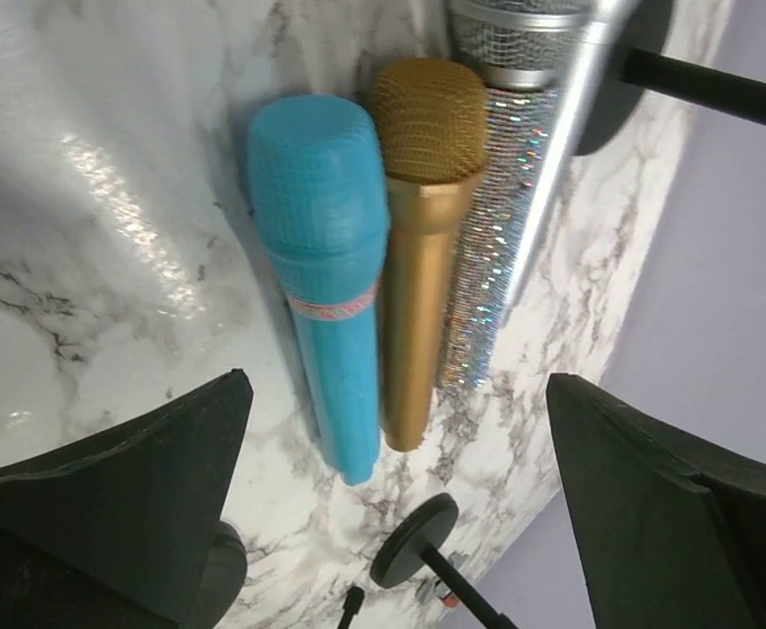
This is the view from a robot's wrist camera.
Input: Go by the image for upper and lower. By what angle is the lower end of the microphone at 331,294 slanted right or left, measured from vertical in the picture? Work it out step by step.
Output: Ends: lower 357,484; upper 306,96
Result: Right by 7 degrees
